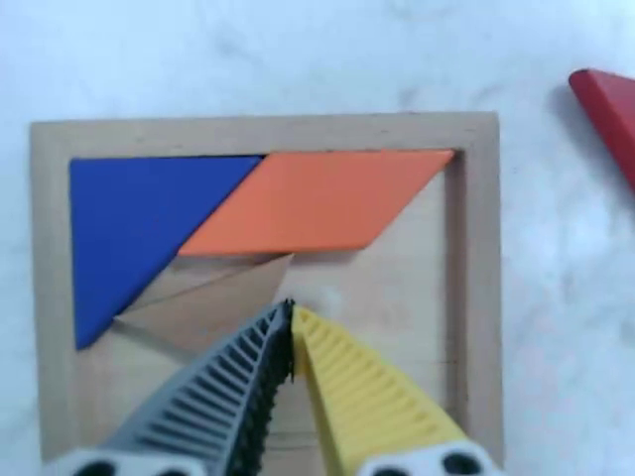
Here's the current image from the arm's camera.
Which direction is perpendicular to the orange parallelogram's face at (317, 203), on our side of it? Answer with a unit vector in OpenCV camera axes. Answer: [0.05, 0.00, -1.00]
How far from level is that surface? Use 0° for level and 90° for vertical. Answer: 0°
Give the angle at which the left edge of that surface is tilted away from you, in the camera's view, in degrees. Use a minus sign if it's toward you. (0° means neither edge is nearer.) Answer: -3
